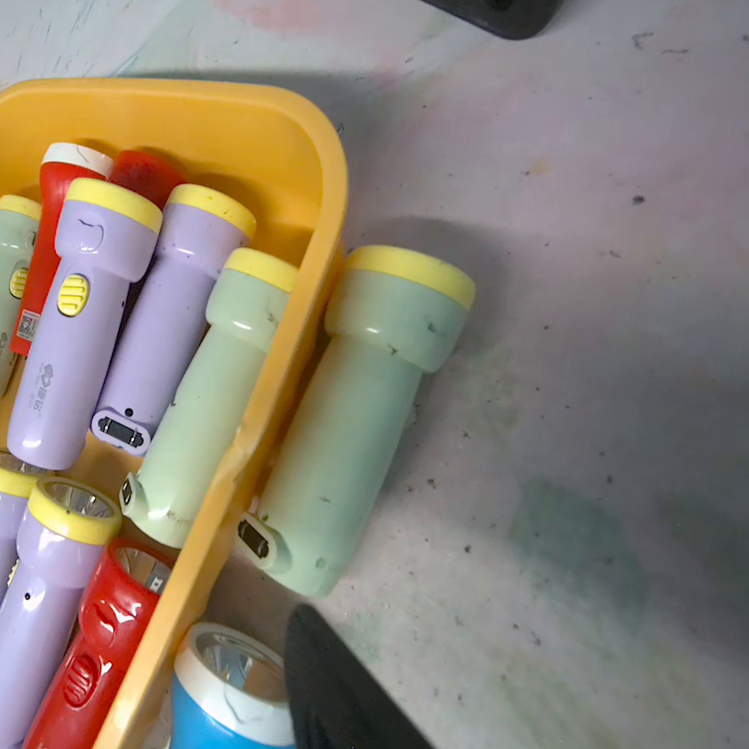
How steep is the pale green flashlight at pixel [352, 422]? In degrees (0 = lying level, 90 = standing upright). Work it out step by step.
Ends: lower [282, 585]; upper [424, 253]
Axis, upper to lower (right, down, forward): x=-0.39, y=0.92, z=-0.10
Up: x=-0.14, y=-0.24, z=-0.96
Result: 4 degrees
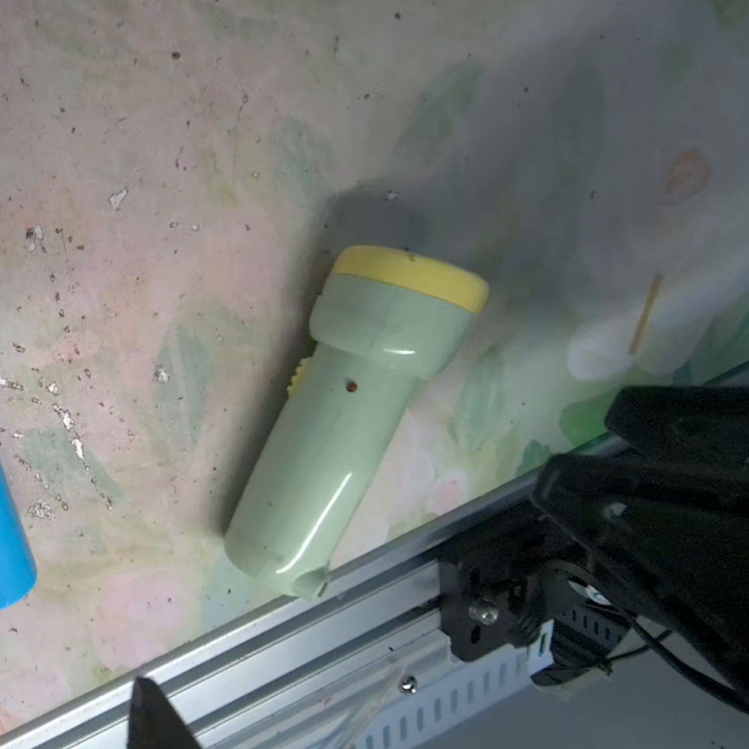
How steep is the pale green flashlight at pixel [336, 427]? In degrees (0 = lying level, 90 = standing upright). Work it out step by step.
Ends: upper [421, 255]; lower [260, 582]
Axis, lower to upper (right, down, forward): x=0.40, y=-0.91, z=-0.09
Up: x=0.72, y=0.25, z=-0.64
Result: 7 degrees
